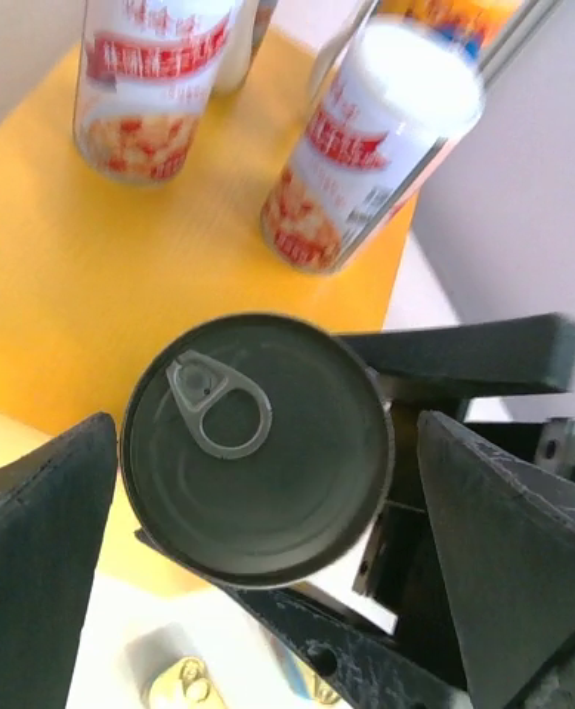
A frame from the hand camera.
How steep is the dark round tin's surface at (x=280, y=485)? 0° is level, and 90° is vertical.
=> 22 degrees
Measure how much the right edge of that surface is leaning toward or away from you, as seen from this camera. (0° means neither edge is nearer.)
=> 7 degrees away
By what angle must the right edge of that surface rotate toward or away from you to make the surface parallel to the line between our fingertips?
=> turn it 7 degrees toward me
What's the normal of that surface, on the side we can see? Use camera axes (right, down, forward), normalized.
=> [0.14, -0.18, -0.97]
